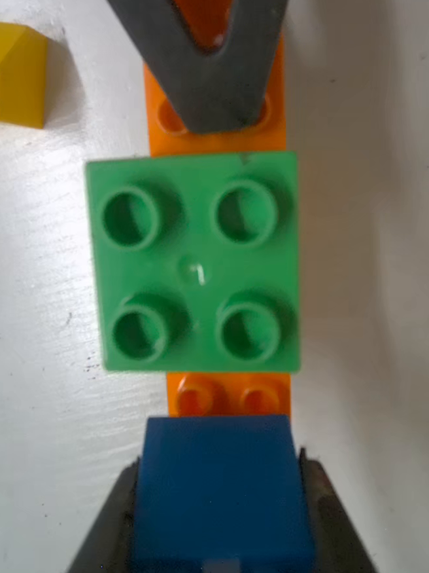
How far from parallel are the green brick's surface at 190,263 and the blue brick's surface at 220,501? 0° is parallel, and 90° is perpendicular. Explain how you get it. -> Normal (right, down, forward): (-0.04, 0.30, -0.95)
Other normal: (-0.02, -0.83, -0.56)
Result: 74°
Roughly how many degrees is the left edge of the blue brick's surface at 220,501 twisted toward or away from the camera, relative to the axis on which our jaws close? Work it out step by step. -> Normal (right, down, forward): (-0.02, -0.83, -0.56)
Line between the fingertips: (1.00, 0.01, 0.01)
Result: 2° away from the camera
